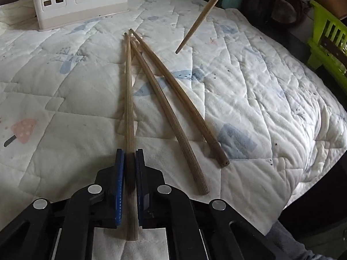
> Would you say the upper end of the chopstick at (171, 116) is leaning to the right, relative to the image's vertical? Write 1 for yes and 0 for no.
0
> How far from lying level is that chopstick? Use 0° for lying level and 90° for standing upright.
0 degrees
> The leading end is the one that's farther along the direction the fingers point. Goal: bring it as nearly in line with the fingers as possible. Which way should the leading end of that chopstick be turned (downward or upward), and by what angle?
turn it down by 35 degrees
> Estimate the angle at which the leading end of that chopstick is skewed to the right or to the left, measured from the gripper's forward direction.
left by 17 degrees
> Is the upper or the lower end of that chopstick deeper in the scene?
upper
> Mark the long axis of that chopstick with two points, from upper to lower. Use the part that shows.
(131, 41) and (206, 194)
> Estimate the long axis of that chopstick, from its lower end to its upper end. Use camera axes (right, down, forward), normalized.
x=-0.38, y=-0.80, z=0.46
